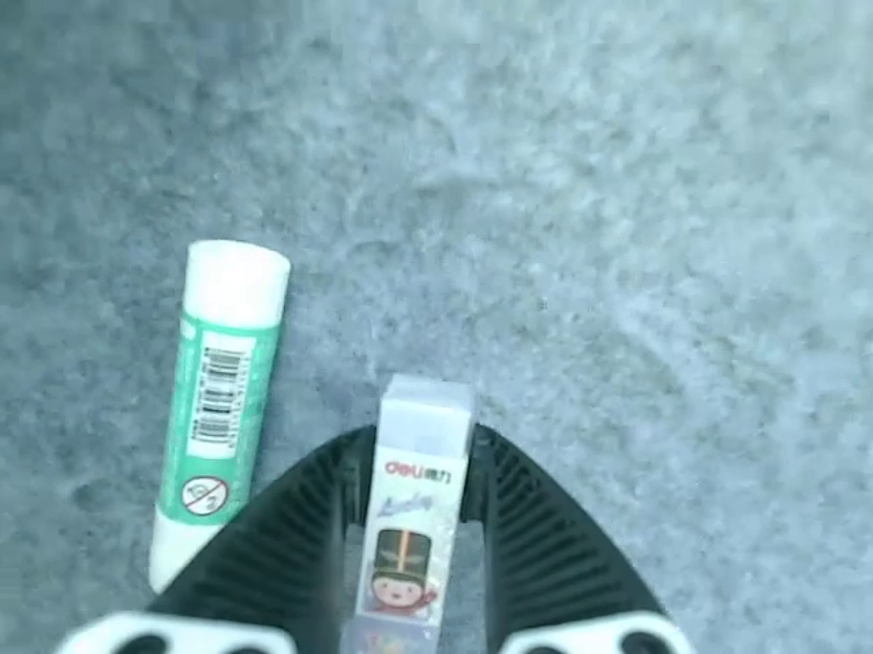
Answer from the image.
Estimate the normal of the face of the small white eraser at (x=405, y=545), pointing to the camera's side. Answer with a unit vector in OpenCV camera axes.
(-0.07, 0.16, -0.98)
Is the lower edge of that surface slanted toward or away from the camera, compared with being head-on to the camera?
away from the camera
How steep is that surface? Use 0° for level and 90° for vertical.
7 degrees
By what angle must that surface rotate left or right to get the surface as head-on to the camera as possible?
turn it right by 7 degrees
